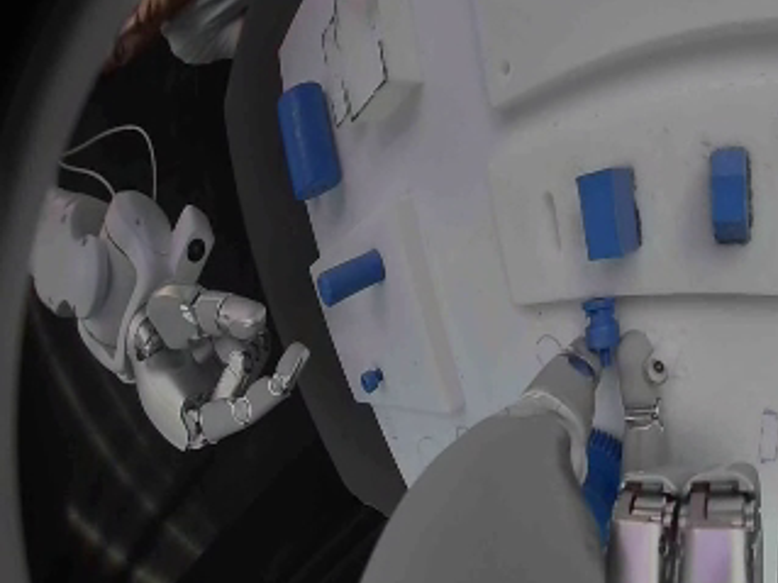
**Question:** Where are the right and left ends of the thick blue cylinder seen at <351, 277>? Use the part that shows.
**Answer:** <383, 262> and <319, 293>

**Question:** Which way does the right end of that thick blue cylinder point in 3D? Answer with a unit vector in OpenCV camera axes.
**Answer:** (0.82, -0.31, 0.47)

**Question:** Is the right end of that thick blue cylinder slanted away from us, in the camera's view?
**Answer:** Yes

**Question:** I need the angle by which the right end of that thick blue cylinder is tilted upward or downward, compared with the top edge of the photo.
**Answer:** Upward by 25°

